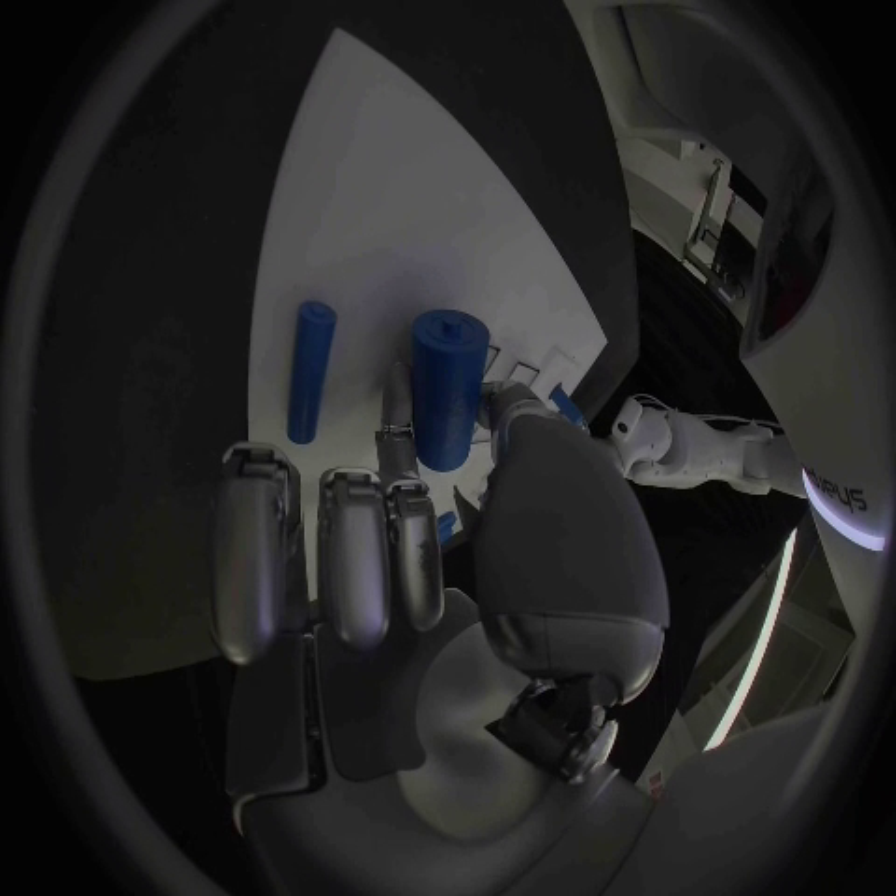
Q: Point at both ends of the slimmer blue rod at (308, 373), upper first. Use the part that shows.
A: (320, 302) and (300, 444)
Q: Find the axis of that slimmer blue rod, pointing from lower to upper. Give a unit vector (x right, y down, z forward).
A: x=0.45, y=-0.70, z=-0.55
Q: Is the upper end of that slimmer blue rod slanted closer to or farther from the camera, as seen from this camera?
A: Closer
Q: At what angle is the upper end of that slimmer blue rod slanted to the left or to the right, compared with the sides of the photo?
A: Right by 8 degrees
